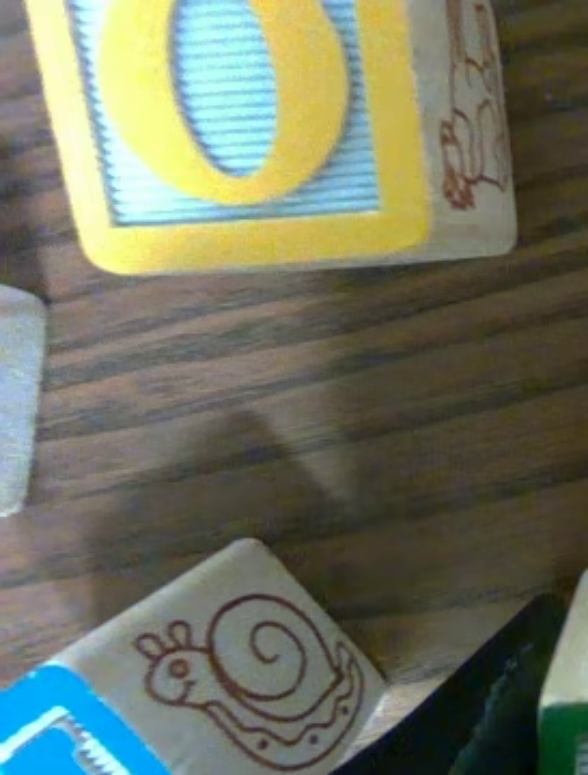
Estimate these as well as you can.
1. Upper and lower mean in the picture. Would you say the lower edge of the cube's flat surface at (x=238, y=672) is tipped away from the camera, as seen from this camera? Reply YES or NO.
NO
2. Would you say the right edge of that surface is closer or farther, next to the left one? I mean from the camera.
farther
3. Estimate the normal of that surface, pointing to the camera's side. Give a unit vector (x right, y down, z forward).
[0.67, -0.57, -0.48]
